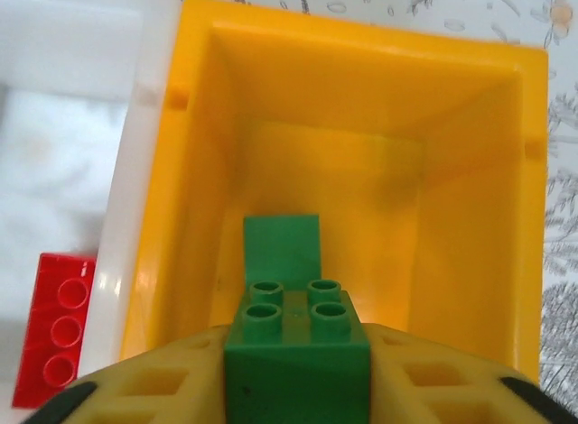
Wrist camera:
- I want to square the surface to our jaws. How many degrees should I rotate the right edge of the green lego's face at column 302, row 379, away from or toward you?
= 0°
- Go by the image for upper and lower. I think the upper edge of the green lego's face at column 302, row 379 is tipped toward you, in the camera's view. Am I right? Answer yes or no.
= Yes
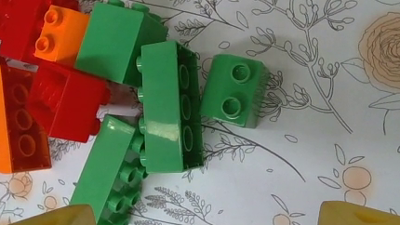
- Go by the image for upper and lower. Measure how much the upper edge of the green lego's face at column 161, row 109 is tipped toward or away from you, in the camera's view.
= 4° away
